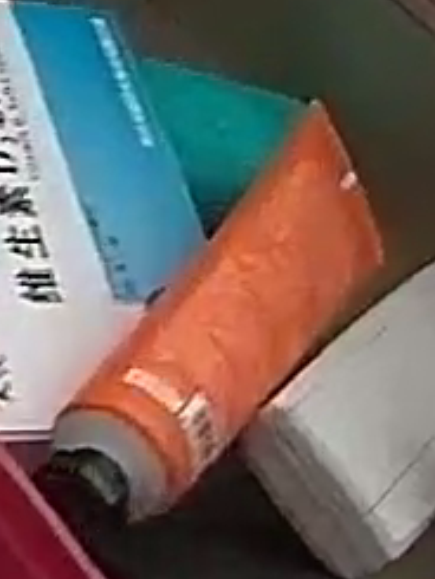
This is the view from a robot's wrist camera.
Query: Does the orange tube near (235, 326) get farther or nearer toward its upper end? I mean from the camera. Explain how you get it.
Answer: Ends: upper (372, 149); lower (90, 497)
Axis, lower to upper (right, down, forward): x=0.44, y=-0.51, z=0.74
Result: farther
